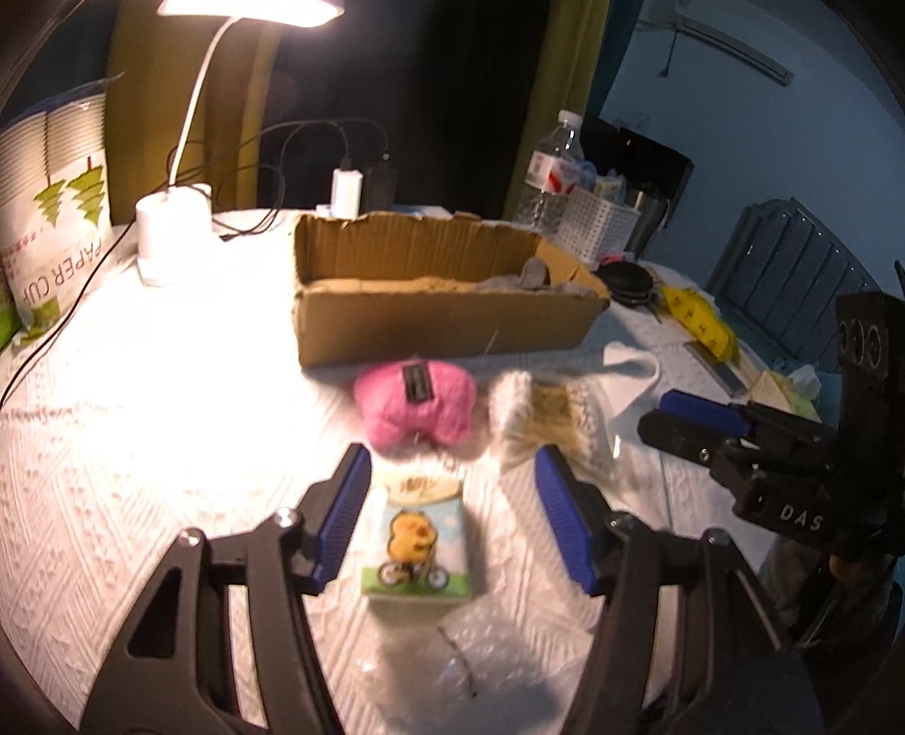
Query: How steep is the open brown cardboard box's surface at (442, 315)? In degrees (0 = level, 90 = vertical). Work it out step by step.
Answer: Normal (right, down, forward): [0.31, 0.80, -0.52]
Up: [0.24, -0.71, -0.66]
Result: 81°
